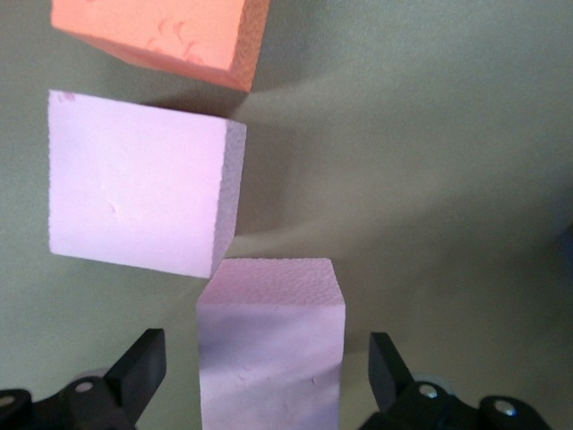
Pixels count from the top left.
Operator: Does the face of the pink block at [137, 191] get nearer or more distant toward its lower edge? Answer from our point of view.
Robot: More distant.
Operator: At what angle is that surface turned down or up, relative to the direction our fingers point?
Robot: 7° down.
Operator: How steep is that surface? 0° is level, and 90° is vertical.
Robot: 0°.
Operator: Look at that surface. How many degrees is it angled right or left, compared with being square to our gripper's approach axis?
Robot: 1° left.
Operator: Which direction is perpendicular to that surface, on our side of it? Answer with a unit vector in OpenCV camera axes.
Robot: (-0.02, 0.20, -0.98)
